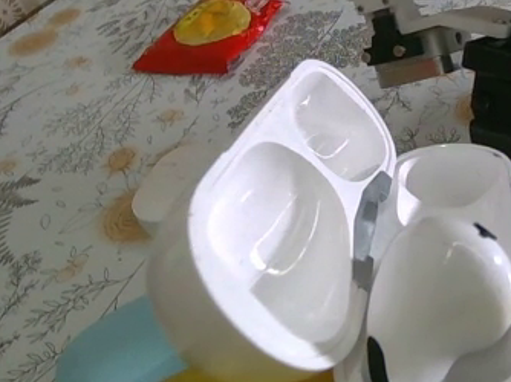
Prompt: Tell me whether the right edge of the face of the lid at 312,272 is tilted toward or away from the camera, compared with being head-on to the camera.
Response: away from the camera

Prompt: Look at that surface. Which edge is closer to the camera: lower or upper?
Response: the lower edge

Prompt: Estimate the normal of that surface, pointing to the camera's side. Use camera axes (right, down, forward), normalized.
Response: [0.50, -0.53, -0.68]

